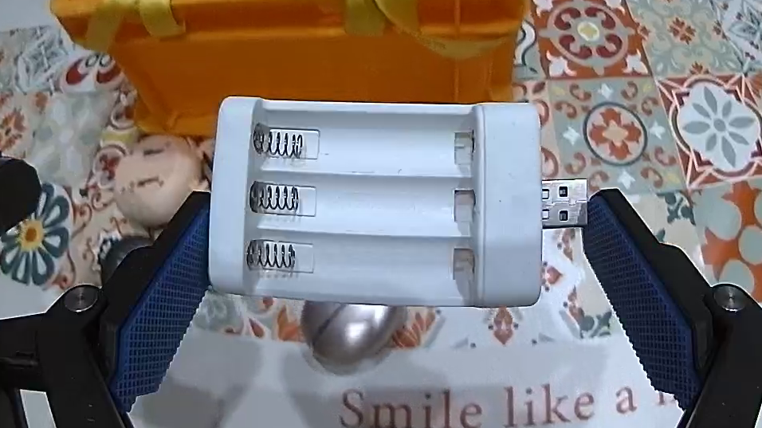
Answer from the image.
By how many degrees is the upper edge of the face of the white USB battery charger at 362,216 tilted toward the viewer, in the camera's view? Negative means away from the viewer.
-4
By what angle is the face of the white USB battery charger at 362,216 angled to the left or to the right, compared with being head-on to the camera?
To the left by 4 degrees.
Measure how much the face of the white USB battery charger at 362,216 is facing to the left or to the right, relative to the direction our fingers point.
To the right by 1 degree.
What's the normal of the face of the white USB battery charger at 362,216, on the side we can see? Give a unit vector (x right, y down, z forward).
[-0.03, -0.07, -1.00]
